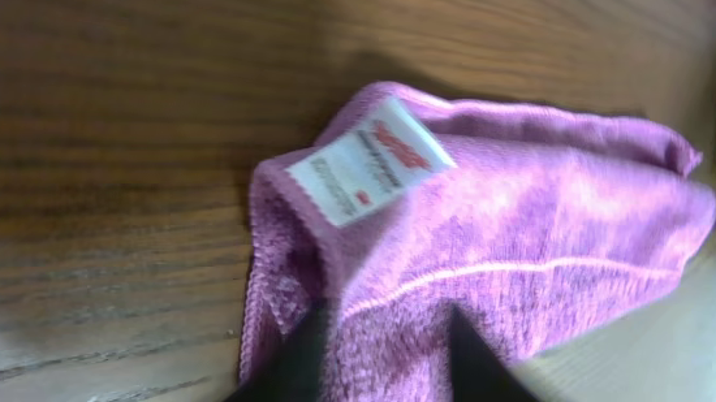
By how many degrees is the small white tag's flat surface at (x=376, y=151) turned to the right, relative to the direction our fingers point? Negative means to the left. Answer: -13
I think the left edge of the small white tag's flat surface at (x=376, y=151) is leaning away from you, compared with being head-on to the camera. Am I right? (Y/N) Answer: Y
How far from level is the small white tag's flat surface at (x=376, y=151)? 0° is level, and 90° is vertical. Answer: 50°
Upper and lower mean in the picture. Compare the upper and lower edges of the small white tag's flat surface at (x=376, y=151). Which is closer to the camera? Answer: Lower
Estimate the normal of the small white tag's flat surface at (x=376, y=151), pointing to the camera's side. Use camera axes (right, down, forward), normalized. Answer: x=-0.23, y=-0.13, z=-0.96
